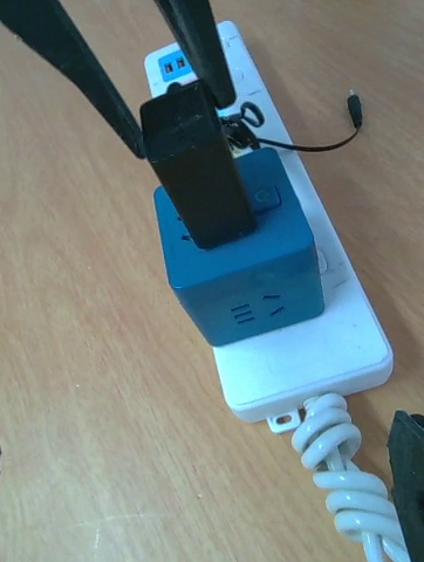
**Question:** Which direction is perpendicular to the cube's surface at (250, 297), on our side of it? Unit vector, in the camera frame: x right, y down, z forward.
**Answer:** (0.18, 0.80, -0.57)

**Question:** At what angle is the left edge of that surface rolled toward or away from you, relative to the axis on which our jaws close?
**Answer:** Toward me by 9 degrees

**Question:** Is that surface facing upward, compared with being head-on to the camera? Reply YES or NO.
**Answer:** NO

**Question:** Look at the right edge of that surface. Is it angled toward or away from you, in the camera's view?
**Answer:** Away from me

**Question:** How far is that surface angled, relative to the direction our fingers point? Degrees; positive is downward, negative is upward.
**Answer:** 28

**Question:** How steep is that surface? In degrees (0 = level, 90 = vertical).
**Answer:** 87 degrees

